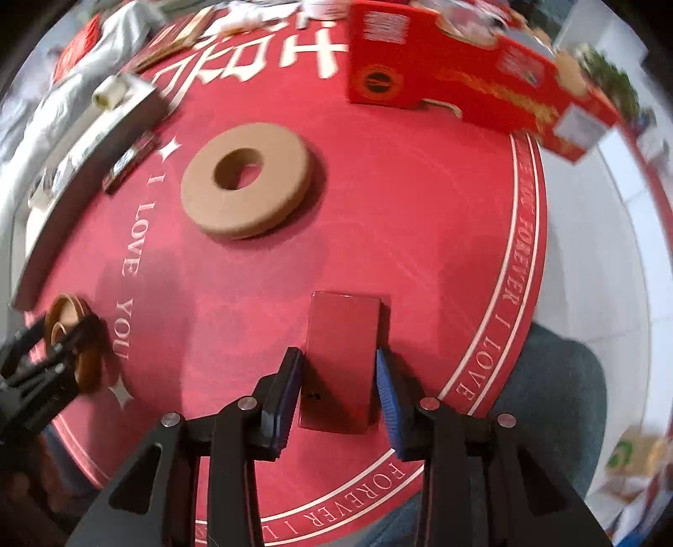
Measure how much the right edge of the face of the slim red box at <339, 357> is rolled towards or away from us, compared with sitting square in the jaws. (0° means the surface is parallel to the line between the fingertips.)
0 degrees.

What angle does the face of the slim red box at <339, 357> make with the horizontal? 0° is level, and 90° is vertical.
1 degree.

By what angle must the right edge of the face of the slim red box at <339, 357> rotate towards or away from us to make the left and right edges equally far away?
0 degrees.

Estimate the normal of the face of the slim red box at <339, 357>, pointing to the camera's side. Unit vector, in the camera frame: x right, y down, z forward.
(-0.01, -0.29, -0.96)

